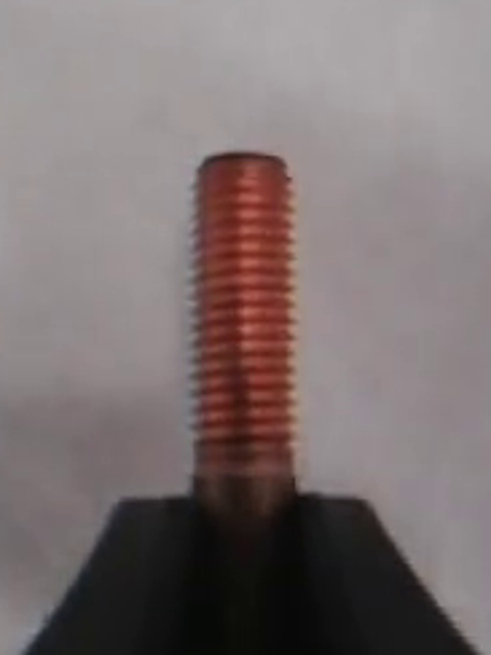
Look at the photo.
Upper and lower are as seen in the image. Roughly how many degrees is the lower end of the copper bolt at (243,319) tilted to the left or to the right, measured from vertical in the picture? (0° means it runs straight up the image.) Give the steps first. Ends: lower (239,486); upper (248,154)
Result: 2 degrees left
